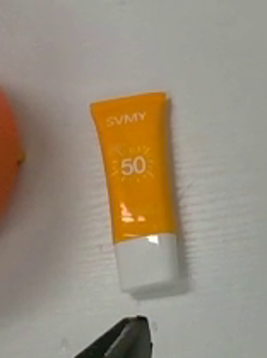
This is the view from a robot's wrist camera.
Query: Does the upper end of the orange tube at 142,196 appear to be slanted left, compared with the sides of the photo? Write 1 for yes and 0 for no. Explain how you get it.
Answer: Ends: upper 127,95; lower 157,296
Result: 1
